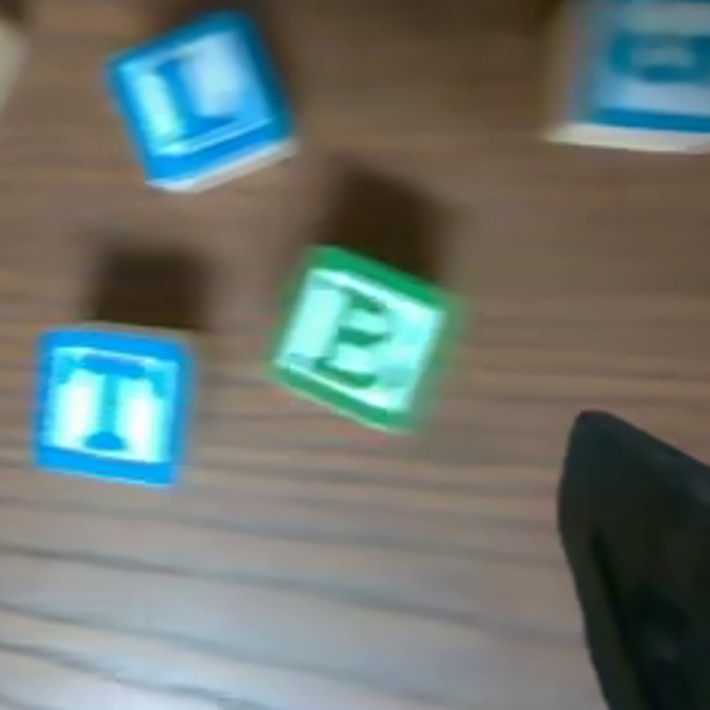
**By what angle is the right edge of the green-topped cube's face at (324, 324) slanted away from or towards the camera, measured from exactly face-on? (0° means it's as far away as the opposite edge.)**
0 degrees

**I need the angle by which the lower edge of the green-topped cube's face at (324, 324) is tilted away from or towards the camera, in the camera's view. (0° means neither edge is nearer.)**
3 degrees away from the camera

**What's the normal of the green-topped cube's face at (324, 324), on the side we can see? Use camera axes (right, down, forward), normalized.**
(0.03, 0.08, -1.00)

